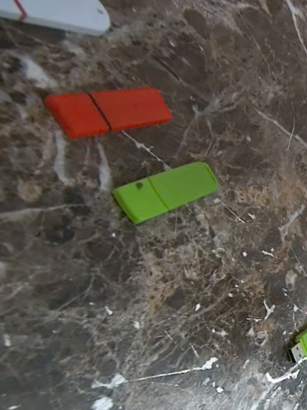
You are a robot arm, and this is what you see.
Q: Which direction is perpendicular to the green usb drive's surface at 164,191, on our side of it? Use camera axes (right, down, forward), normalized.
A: [0.47, -0.24, -0.85]
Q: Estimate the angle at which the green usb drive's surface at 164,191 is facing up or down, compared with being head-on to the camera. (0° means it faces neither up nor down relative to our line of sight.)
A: Up by 17 deg
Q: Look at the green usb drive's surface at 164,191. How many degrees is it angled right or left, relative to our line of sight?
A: Right by 30 deg
